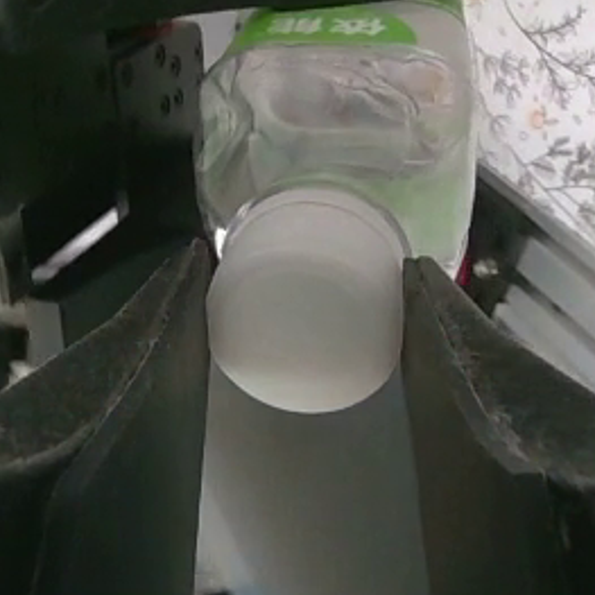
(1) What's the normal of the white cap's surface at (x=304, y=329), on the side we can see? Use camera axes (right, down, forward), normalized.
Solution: x=-0.05, y=0.45, z=-0.89
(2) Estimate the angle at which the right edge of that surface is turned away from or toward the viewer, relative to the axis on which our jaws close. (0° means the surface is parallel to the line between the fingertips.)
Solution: toward by 1 deg
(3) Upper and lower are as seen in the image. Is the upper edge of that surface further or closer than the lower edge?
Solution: closer
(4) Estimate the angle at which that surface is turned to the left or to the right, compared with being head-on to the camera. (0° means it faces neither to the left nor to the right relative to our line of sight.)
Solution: left by 3 deg
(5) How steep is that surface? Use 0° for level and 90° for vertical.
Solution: 60 deg
